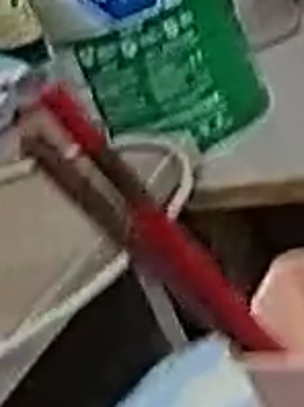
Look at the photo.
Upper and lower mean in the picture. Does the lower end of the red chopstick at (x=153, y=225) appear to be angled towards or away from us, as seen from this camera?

away from us

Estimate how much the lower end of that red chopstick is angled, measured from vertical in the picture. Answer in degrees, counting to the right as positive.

38

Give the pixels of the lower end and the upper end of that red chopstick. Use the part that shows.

(x=265, y=364) and (x=46, y=83)

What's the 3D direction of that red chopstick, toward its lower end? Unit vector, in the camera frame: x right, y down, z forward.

[0.58, 0.74, 0.34]

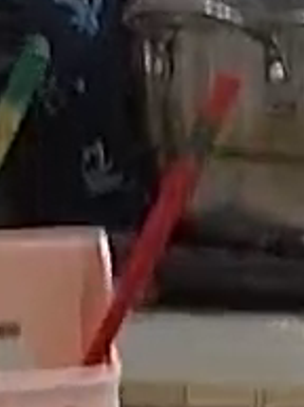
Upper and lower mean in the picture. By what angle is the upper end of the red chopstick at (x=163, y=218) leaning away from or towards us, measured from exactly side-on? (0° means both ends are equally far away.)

away from us by 15°

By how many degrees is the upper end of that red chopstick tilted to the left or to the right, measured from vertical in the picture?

to the right by 26°

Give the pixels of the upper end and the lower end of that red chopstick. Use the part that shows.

(x=235, y=71) and (x=92, y=367)

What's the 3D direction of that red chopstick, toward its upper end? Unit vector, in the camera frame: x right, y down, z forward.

[0.41, -0.87, 0.26]

